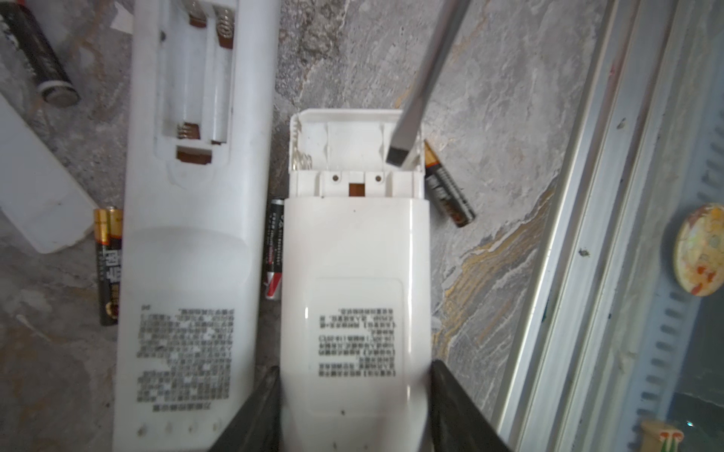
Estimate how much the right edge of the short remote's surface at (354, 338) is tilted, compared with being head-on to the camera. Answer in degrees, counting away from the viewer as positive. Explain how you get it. Normal (right, down, forward): (0.03, -0.10, -0.99)
Result: 0
